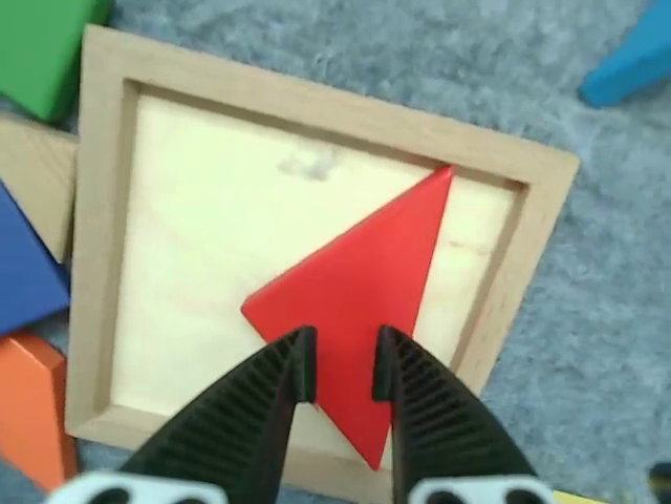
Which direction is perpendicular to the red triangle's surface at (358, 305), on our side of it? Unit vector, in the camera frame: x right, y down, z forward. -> [-0.08, 0.33, -0.94]
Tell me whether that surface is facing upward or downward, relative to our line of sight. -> downward
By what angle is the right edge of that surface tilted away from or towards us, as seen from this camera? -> towards us by 2 degrees
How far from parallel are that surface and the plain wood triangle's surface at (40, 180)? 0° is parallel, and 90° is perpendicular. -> 2 degrees
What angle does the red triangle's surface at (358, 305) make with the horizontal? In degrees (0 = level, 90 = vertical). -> 1 degree
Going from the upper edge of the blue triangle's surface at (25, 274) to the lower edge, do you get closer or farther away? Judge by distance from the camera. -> farther away
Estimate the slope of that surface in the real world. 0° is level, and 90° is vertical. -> 14 degrees
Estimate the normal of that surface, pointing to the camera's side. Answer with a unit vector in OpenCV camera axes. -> [0.15, 0.20, -0.97]
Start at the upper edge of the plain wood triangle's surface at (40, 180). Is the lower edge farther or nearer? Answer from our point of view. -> farther
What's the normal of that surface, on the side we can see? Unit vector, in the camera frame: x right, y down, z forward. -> [-0.05, 0.33, -0.94]
